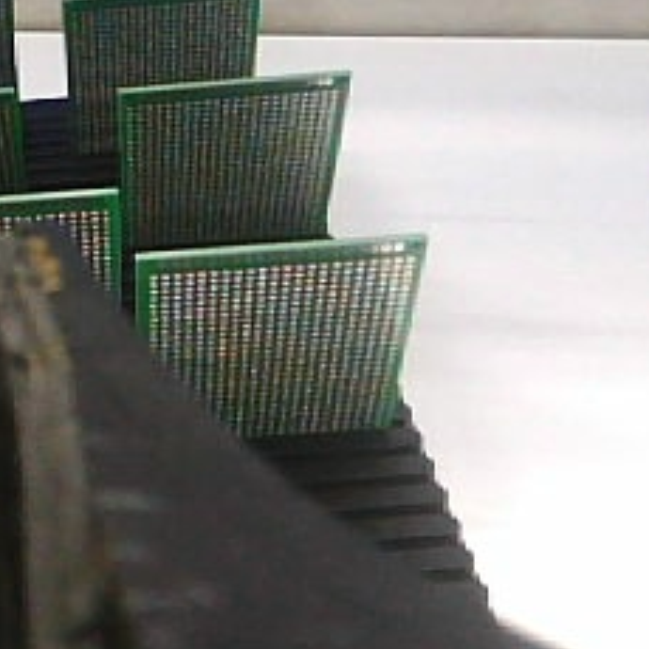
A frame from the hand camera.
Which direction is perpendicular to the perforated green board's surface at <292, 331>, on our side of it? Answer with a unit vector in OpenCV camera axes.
(0.23, 0.82, -0.53)
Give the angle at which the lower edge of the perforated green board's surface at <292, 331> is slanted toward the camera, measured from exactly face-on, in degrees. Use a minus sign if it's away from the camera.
-57
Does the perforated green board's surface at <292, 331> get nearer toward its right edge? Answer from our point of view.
no
